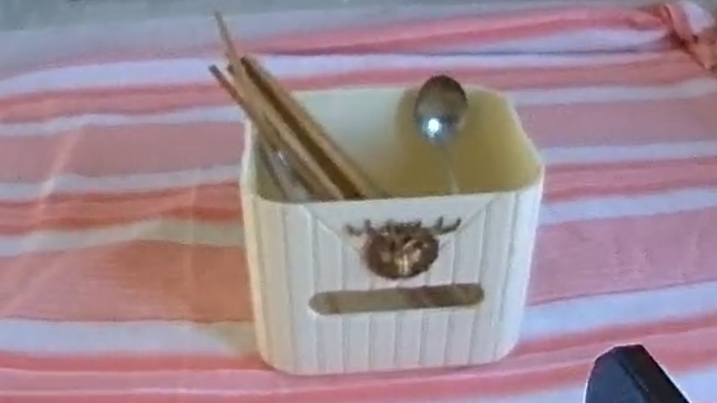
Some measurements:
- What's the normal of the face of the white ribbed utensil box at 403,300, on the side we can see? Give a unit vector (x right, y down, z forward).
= [0.07, 0.56, -0.82]
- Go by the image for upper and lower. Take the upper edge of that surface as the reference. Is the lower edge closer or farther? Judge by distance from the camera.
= farther
